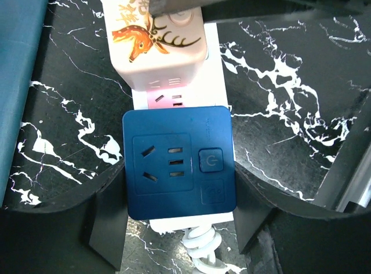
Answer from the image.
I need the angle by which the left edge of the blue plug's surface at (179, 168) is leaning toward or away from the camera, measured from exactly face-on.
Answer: toward by 1°
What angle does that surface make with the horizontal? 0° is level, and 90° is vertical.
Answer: 2°
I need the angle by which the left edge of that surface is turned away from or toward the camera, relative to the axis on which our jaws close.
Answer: toward by 3°
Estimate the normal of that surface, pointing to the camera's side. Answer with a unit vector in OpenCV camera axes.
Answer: x=0.05, y=-0.04, z=-1.00
